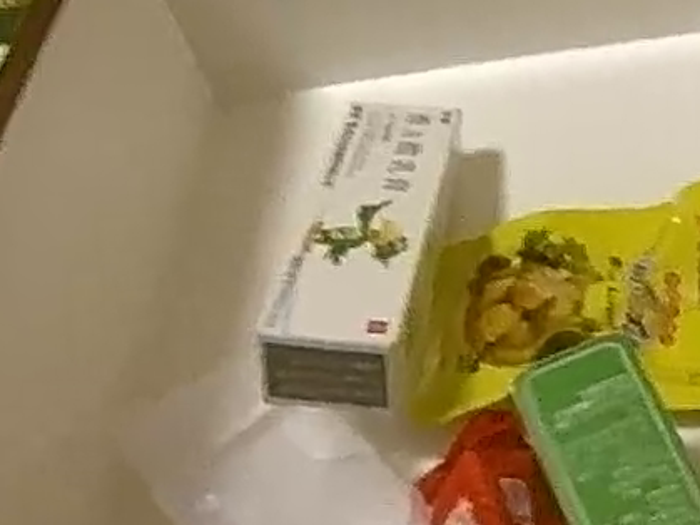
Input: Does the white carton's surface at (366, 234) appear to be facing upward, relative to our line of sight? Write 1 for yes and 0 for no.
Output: 1
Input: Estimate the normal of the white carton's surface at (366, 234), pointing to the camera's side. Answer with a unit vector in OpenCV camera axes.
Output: (-0.07, -0.80, -0.60)
